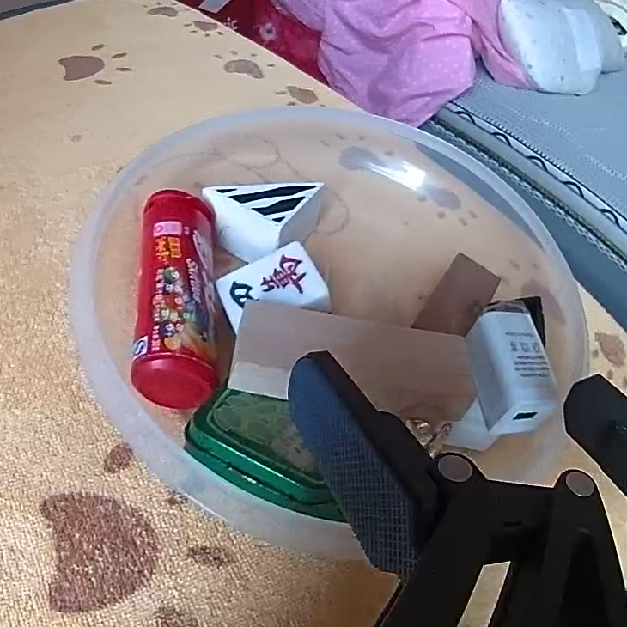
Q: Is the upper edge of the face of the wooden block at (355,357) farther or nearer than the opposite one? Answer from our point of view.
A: farther
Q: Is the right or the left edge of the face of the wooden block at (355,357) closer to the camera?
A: the left edge
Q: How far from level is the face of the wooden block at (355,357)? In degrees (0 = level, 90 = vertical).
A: 3 deg
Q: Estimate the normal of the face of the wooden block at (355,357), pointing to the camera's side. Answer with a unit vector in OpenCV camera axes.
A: x=0.28, y=-0.62, z=-0.74
